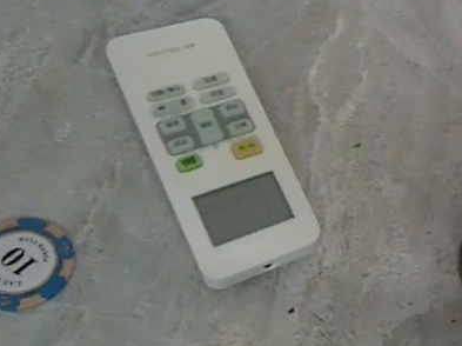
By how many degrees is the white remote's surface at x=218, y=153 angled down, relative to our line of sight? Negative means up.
-30
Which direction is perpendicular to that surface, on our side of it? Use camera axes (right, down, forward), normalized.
[-0.05, -0.48, -0.88]
